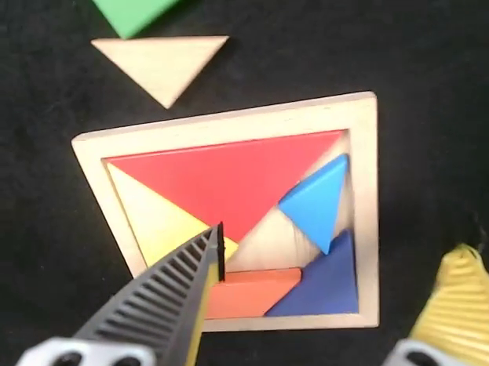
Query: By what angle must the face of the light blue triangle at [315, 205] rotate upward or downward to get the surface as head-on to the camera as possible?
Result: turn it 32 degrees up
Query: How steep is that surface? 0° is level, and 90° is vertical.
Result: 1 degree
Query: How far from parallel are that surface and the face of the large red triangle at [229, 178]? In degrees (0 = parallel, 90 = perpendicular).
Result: 1 degree
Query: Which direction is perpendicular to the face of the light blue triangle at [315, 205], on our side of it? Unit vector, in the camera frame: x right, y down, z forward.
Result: x=-0.07, y=0.48, z=-0.88
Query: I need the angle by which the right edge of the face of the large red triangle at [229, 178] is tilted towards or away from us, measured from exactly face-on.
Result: 8 degrees towards
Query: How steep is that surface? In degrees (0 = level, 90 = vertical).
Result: 1 degree
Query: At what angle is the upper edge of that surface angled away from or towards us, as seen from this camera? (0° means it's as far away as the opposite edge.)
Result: 28 degrees towards
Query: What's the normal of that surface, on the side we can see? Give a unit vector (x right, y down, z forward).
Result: x=-0.09, y=0.48, z=-0.87
